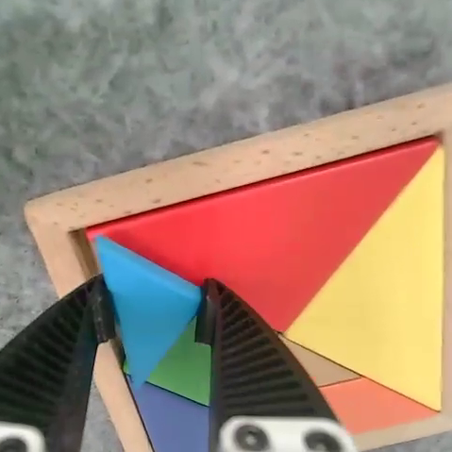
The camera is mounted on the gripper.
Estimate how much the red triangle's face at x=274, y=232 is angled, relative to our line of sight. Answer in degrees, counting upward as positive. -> -25
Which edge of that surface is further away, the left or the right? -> the right edge
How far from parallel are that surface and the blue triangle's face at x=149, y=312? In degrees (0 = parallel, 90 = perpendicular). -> 5 deg
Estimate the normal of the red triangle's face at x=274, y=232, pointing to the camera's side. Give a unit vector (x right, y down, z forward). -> (0.18, 0.40, -0.90)
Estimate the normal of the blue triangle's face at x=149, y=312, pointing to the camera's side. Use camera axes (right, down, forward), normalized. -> (0.09, 0.42, -0.90)
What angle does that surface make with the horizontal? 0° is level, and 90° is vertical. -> 8 deg
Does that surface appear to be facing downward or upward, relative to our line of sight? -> downward
